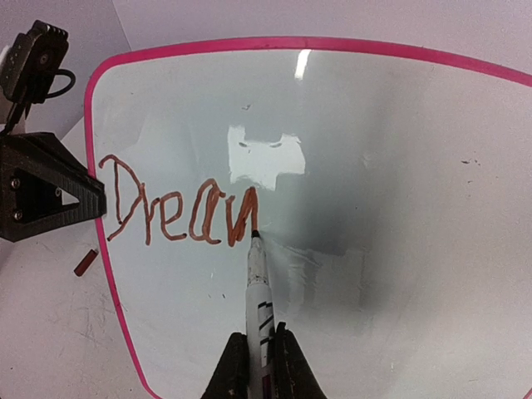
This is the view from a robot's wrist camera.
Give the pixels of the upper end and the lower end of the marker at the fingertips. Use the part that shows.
256,230 and 261,398
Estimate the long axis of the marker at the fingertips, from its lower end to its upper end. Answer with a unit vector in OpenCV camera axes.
(-0.04, -0.46, 0.89)
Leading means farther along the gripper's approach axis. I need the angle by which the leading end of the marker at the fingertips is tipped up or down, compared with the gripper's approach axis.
Up by 1°.
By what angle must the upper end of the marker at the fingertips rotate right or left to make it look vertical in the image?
Turn it right by 2°.
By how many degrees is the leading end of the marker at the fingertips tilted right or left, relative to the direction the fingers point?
Left by 1°.
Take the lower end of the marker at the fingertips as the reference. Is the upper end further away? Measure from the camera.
Yes.
